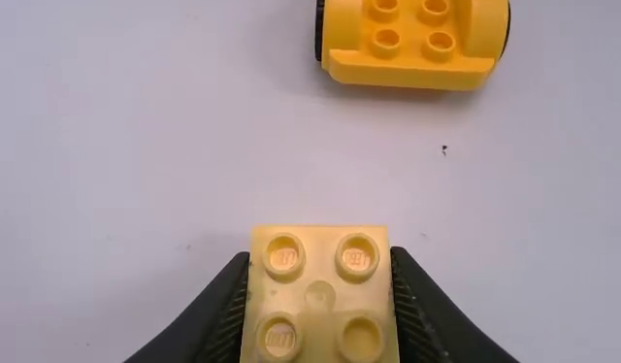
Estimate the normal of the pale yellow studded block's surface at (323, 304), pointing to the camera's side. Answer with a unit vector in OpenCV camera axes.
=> x=-0.02, y=-0.35, z=-0.94
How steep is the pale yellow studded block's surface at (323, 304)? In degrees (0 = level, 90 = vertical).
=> 4 degrees
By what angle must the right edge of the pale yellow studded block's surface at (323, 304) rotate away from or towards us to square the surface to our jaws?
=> 0 degrees
